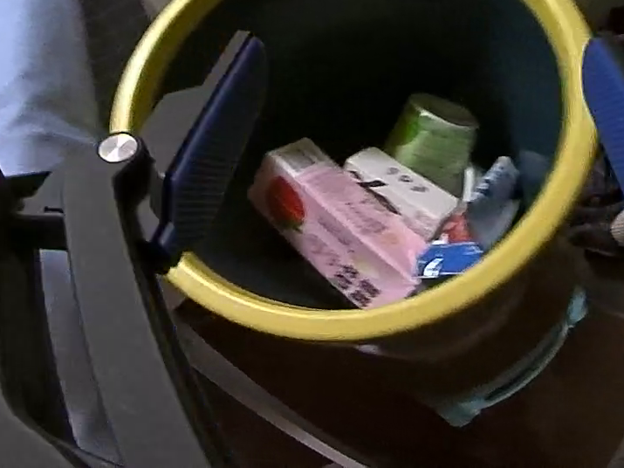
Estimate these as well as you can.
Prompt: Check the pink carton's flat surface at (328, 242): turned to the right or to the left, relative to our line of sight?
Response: to the left

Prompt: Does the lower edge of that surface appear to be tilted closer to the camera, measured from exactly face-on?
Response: no

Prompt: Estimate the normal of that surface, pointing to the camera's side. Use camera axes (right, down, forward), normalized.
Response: [-0.57, 0.34, -0.74]

